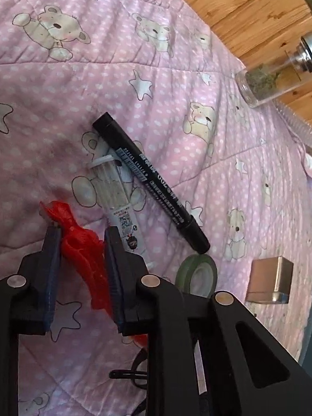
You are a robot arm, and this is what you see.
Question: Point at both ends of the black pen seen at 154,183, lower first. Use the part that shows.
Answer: 206,252 and 99,117

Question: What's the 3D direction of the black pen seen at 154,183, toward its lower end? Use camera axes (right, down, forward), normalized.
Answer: (0.58, 0.70, 0.41)

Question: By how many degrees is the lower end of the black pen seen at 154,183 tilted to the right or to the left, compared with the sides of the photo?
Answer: right by 38°

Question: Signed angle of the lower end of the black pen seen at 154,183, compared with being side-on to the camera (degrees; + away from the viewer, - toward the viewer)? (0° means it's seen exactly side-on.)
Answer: 22

